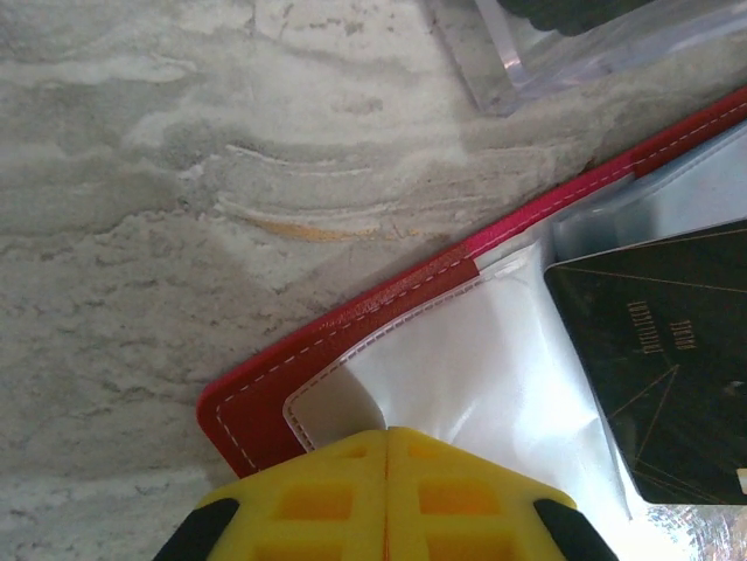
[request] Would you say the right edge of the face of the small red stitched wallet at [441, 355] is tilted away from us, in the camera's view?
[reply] yes
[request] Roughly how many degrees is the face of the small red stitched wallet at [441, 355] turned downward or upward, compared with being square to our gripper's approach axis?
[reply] 13° upward
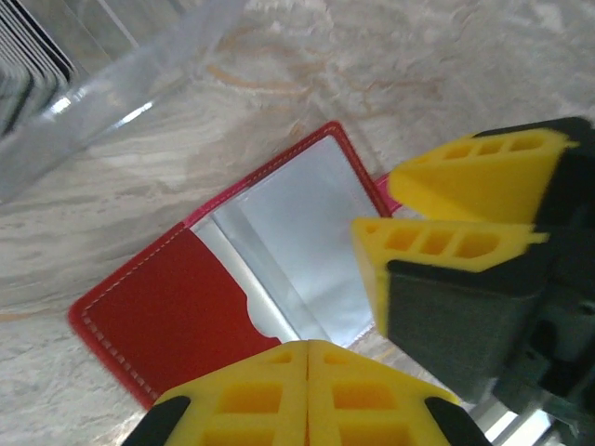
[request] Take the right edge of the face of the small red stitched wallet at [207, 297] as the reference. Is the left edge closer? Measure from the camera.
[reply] yes
